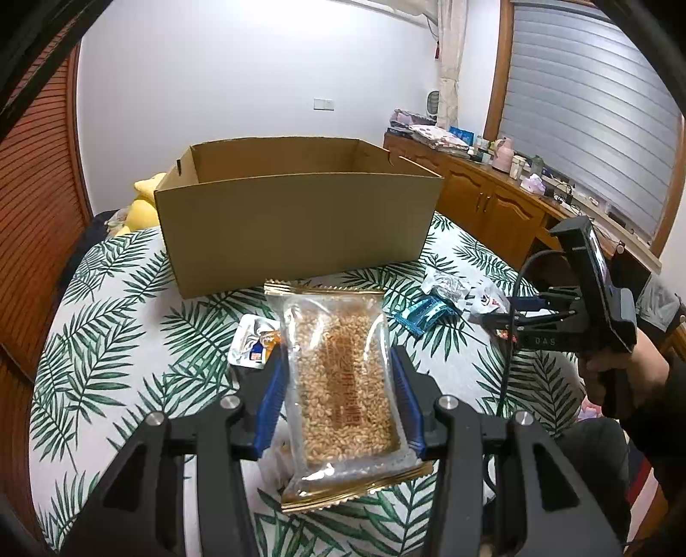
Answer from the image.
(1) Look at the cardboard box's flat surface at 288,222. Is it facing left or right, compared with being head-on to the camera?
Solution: Right
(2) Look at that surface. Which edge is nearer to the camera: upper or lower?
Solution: Upper
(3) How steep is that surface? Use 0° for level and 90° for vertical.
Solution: 87°
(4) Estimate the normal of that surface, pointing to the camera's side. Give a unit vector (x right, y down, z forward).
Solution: (0.39, 0.64, -0.66)
